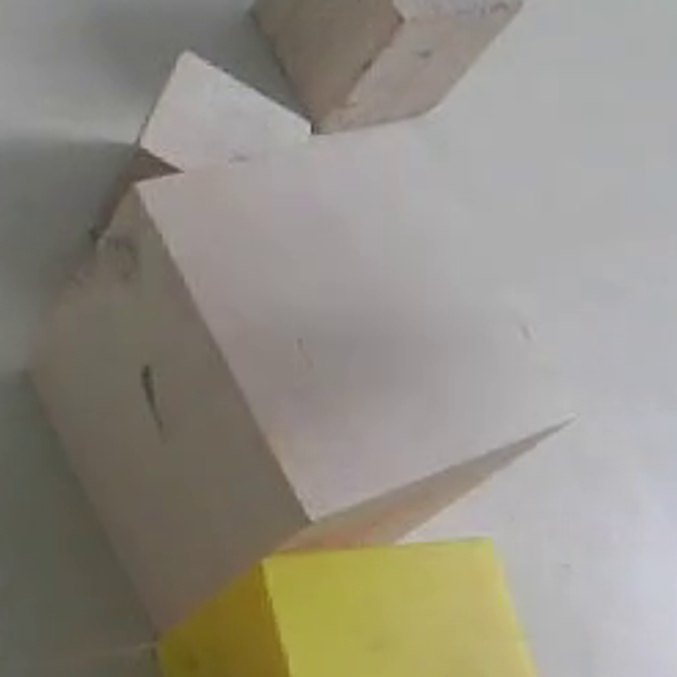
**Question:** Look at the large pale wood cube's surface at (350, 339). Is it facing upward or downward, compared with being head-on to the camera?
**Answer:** Upward.

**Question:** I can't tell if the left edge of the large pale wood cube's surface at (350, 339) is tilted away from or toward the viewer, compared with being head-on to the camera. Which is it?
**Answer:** Toward the viewer.

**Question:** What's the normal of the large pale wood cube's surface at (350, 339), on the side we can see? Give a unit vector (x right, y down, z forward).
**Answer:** x=0.47, y=-0.53, z=-0.70

